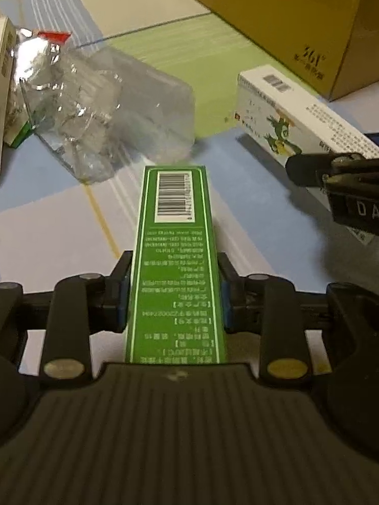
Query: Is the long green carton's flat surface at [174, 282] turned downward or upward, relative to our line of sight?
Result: Up
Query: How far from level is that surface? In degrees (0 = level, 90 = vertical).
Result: 18°
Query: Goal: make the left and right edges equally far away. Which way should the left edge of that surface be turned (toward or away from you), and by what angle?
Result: Turn it toward me by 4°
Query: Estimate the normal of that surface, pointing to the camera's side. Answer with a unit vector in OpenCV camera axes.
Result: (-0.02, -0.70, -0.72)
